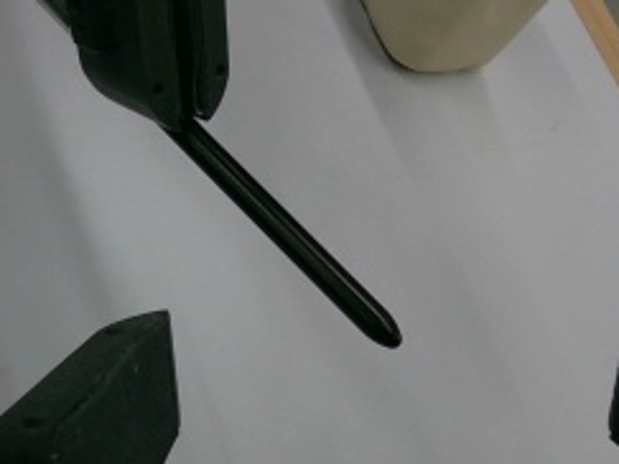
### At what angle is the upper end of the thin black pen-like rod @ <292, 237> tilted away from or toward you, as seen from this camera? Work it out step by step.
Ends: upper <176, 121>; lower <399, 345>
Axis, lower to upper (right, down, forward): (-0.69, -0.69, 0.21)
Result: 14° away.

